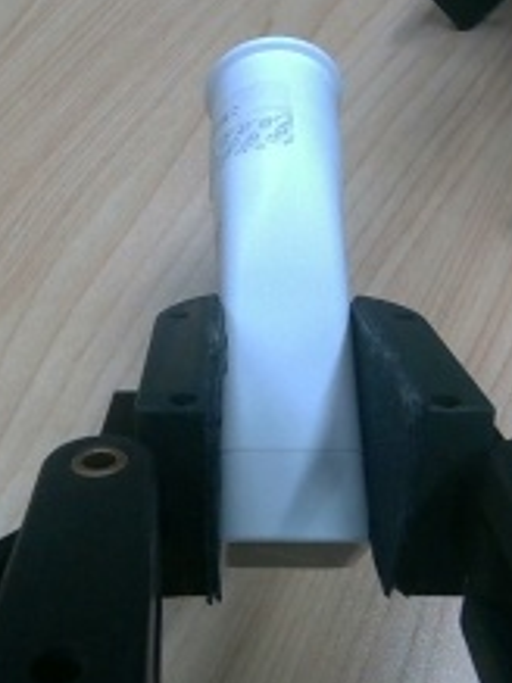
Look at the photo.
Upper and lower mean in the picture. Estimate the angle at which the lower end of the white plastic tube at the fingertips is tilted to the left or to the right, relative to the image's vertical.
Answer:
3° right
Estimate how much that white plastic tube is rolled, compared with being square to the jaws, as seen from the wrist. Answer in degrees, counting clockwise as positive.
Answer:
-2
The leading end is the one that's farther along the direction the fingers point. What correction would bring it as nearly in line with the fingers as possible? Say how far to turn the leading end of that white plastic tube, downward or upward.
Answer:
Turn it 51° down
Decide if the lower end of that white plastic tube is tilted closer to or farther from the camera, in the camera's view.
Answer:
Closer
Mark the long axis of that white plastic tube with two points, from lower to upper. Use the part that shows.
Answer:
column 297, row 566 and column 265, row 38
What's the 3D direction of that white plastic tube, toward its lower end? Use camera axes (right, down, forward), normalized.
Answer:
[0.04, 0.93, -0.35]
